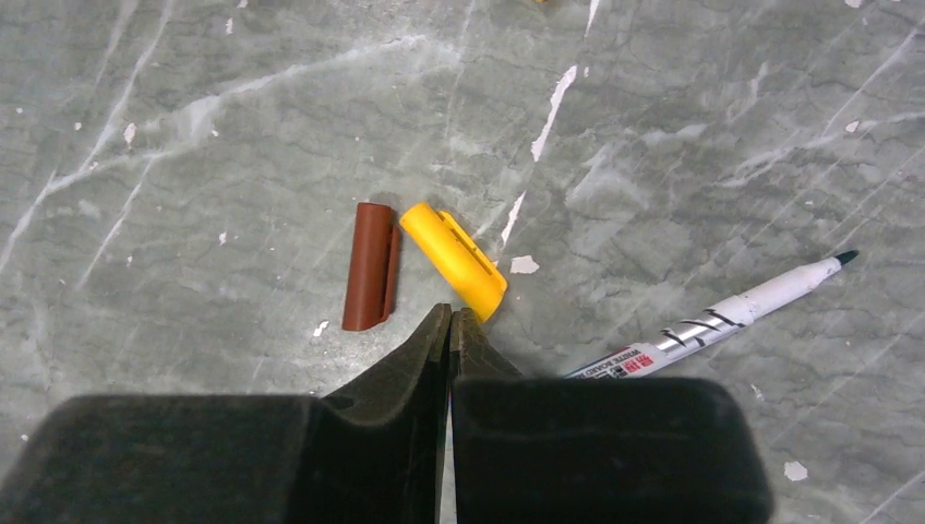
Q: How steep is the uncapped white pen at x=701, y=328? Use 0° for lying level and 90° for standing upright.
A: 1 degree
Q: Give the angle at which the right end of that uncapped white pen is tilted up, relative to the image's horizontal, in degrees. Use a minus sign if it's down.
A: 25
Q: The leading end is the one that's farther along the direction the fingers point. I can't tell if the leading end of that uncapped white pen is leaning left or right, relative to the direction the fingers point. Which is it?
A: right
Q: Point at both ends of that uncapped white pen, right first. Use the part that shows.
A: x=858, y=255 and x=572, y=389
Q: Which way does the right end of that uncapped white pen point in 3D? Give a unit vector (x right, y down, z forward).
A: (0.87, -0.46, -0.16)
